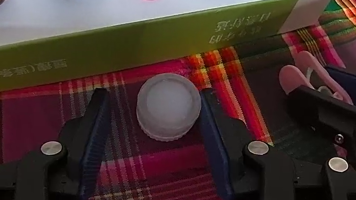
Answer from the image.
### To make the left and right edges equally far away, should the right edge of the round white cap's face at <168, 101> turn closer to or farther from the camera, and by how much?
turn it 5° closer to the camera

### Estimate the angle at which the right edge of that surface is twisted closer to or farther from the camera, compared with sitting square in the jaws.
1° farther from the camera

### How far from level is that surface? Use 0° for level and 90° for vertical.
8°

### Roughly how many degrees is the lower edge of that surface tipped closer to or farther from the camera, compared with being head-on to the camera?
16° closer to the camera

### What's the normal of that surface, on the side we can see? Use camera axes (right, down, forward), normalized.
x=0.11, y=-0.28, z=-0.95

